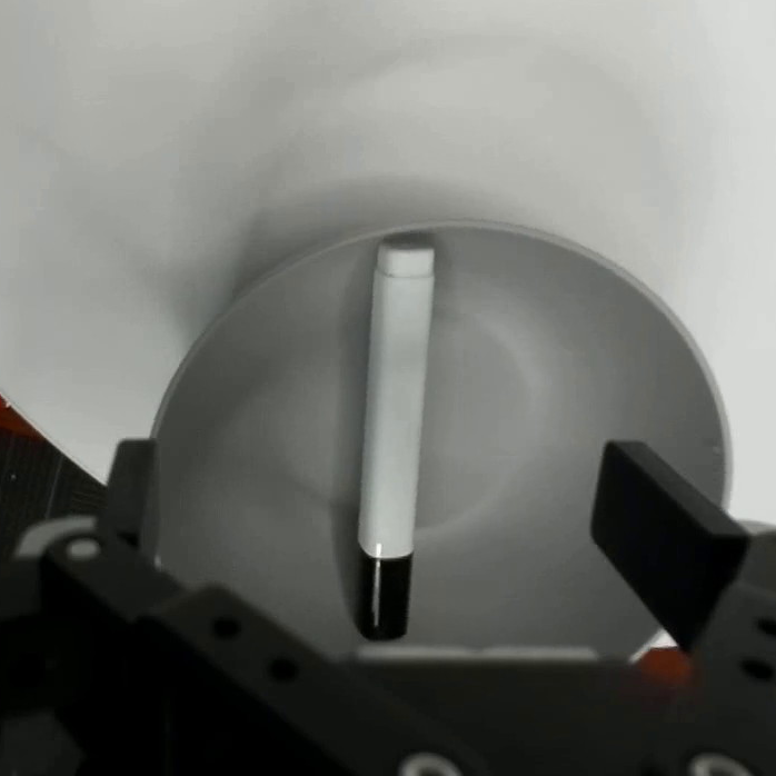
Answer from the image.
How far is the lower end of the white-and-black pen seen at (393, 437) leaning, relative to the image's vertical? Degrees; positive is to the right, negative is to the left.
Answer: -4
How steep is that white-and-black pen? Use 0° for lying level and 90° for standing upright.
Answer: 1 degree
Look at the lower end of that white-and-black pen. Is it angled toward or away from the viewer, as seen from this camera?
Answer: away from the viewer
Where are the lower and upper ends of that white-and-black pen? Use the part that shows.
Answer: (377, 641) and (408, 240)
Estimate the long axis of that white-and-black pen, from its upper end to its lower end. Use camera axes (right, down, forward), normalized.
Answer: (-0.07, 0.94, 0.34)
